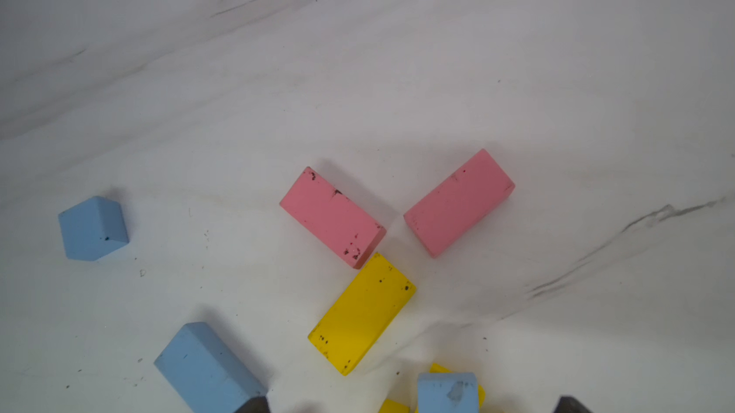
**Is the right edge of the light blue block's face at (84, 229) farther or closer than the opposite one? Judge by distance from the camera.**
Closer.

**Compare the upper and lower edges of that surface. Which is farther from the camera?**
Upper.

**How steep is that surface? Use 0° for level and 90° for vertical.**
3 degrees.

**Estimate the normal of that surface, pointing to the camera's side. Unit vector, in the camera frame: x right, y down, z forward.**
[-0.25, -0.24, -0.94]

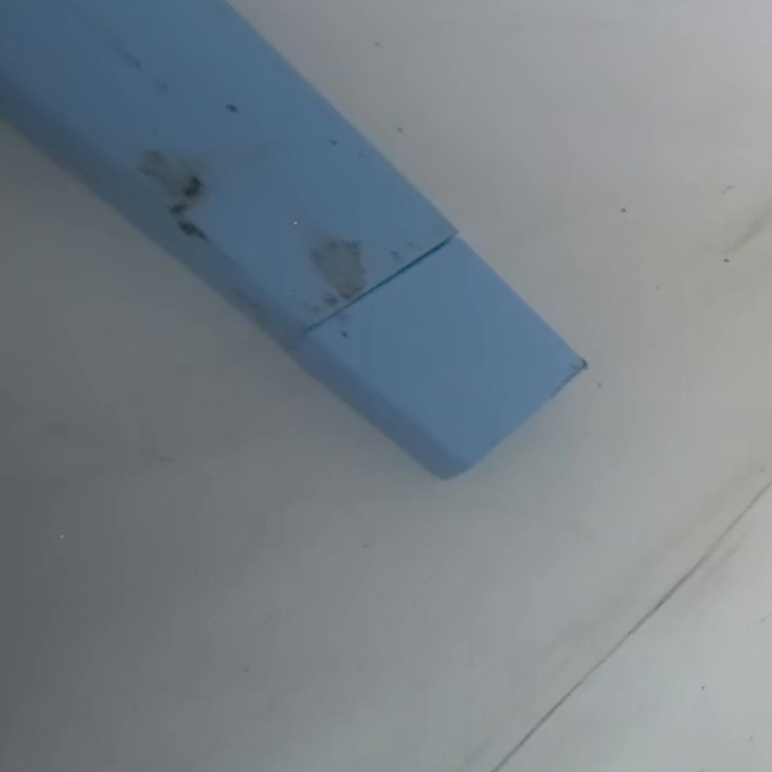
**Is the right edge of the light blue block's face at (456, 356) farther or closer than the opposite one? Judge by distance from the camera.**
Farther.

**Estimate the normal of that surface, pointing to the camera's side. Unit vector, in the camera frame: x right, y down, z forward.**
[0.19, -0.18, -0.97]

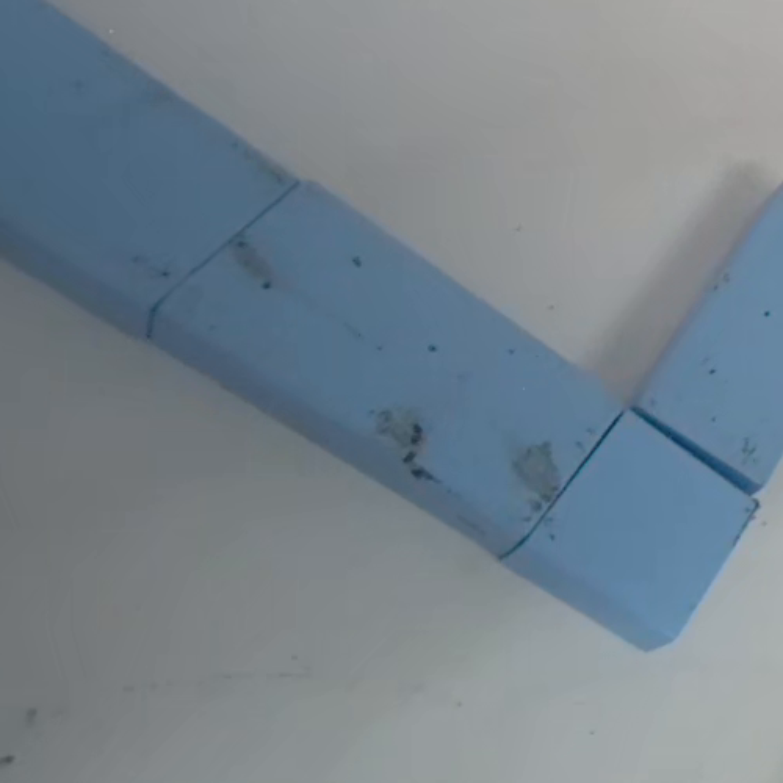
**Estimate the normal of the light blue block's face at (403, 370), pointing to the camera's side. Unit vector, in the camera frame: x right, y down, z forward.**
[0.13, -0.25, -0.96]

